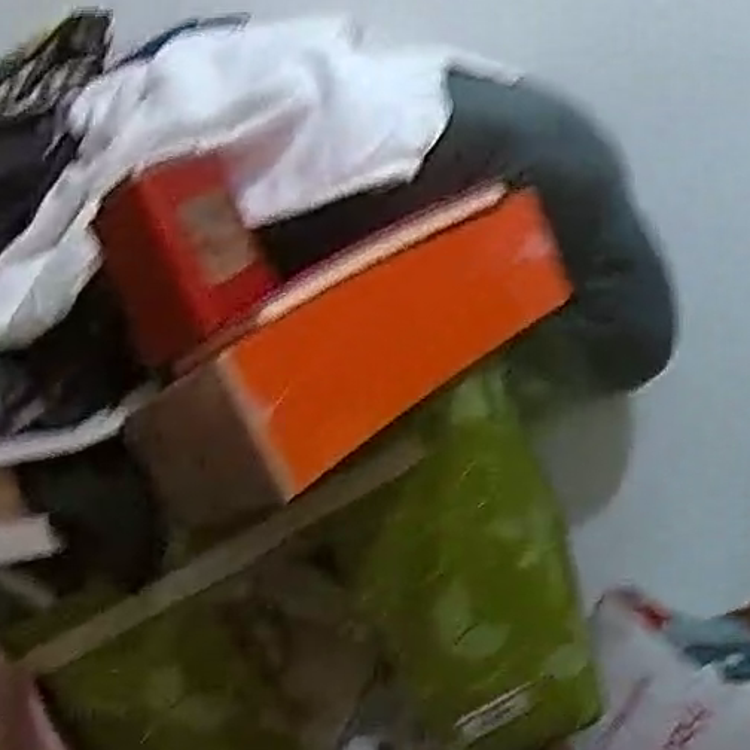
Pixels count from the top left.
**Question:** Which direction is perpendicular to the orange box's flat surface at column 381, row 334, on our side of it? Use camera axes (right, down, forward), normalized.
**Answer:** (0.57, -0.19, -0.80)

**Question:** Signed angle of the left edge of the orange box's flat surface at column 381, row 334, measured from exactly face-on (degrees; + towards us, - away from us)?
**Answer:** 36

